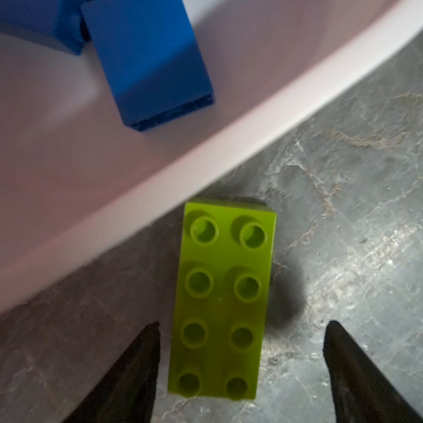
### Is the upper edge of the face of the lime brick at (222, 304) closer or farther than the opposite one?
Closer.

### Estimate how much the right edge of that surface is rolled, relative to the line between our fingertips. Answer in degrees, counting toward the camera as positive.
0

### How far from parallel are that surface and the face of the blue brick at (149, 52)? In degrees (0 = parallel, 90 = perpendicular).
6°.

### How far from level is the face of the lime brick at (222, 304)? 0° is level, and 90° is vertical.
4°.

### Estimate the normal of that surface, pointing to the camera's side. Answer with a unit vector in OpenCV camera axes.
(-0.11, 0.09, -0.99)

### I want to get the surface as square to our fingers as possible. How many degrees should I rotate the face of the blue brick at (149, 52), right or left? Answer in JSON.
{"turn": "left", "degrees": 3}

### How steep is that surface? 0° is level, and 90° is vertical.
2°.

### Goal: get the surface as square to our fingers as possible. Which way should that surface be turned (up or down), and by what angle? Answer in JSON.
{"turn": "down", "degrees": 21}

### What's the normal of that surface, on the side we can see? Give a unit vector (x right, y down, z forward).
(-0.05, 0.18, -0.98)

